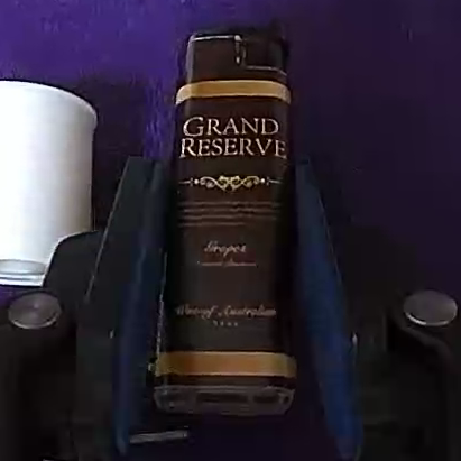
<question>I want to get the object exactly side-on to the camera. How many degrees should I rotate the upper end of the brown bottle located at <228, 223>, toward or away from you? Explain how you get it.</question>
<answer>Ends: upper <235, 30>; lower <221, 415>
Axis, lower to upper (right, down, forward): (0.03, -0.96, 0.27)
Result: turn it 18 deg toward me</answer>
